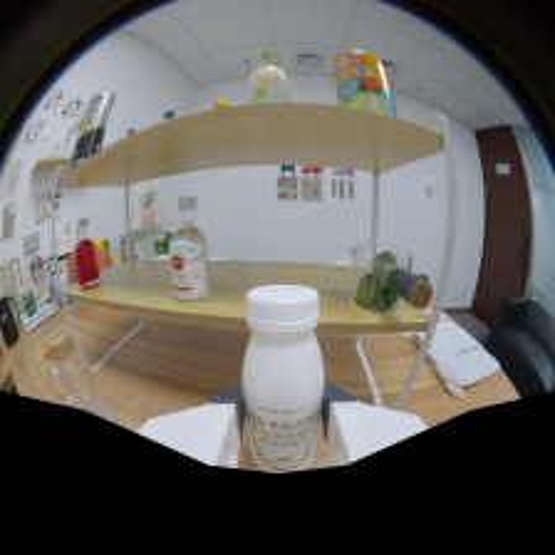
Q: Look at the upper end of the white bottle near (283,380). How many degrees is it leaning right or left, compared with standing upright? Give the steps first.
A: Ends: upper (278,285); lower (287,471)
Axis, lower to upper (right, down, forward): x=-0.05, y=-0.99, z=-0.10
Up: x=0.02, y=-0.95, z=-0.31
Result: 5 deg left.
